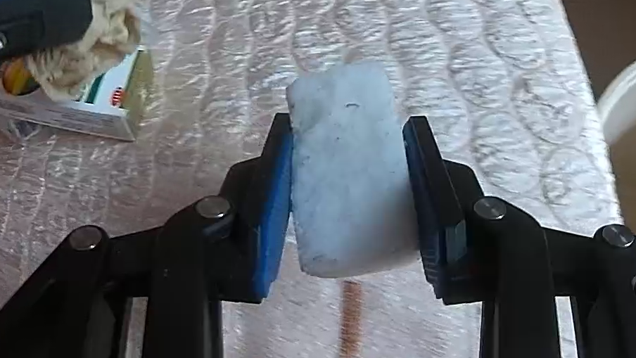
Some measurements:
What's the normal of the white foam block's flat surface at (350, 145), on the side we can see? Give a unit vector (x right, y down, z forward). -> x=-0.20, y=-0.36, z=-0.91
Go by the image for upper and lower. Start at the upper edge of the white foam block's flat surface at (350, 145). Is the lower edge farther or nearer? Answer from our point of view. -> nearer
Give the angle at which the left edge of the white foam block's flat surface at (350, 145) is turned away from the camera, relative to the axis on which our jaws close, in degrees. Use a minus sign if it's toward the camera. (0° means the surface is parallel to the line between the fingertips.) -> 9
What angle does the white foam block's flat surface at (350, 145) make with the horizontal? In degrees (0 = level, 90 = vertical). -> 2°
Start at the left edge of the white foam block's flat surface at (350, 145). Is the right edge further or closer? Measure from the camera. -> closer
